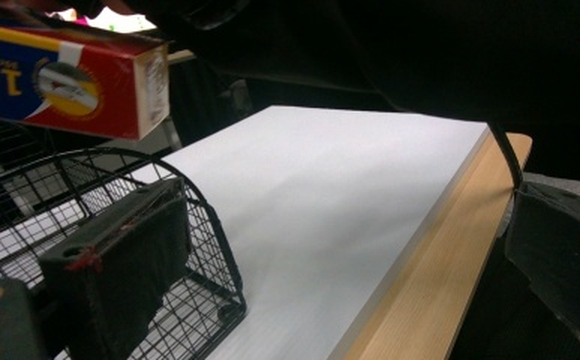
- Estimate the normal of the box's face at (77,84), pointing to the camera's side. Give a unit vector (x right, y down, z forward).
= (-0.09, 0.48, -0.87)
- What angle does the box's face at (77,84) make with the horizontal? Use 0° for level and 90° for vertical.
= 90 deg
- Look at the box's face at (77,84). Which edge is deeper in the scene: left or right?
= Left
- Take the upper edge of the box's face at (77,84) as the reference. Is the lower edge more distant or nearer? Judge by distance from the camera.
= More distant
